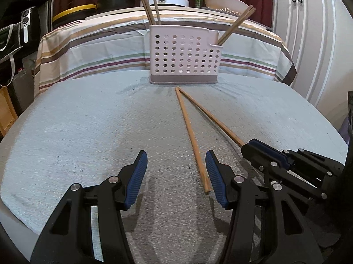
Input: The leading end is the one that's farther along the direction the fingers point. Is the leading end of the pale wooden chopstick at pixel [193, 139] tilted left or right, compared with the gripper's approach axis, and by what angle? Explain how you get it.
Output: Ends: upper [176, 87]; lower [208, 192]
Axis, lower to upper (right, down, forward): (-0.13, -0.68, 0.72)
Fingers: (-0.01, -0.35, 0.94)
Result: 8° left
